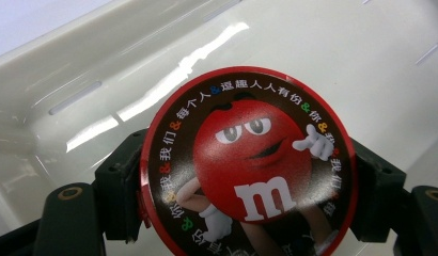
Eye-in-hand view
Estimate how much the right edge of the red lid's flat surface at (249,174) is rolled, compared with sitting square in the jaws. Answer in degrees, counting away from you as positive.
5
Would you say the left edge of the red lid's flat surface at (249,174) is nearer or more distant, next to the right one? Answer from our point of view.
nearer
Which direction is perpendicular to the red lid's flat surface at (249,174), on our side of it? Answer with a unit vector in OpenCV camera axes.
(0.09, -0.11, -0.99)
